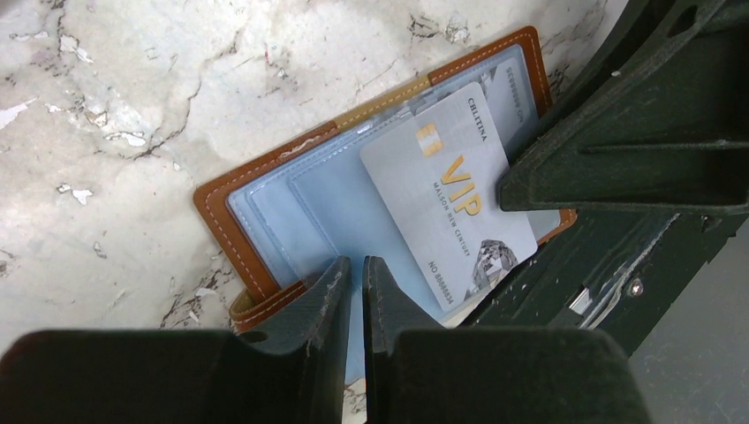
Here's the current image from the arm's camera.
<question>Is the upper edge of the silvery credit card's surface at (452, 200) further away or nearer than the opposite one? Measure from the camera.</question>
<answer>Nearer</answer>
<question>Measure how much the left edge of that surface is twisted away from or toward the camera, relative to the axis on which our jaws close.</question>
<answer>Toward the camera by 19°</answer>
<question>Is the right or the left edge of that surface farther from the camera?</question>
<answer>The right edge</answer>
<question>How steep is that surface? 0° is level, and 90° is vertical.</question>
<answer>5°</answer>
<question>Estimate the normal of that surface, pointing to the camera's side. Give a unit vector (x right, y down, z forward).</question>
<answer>(0.33, 0.15, -0.93)</answer>
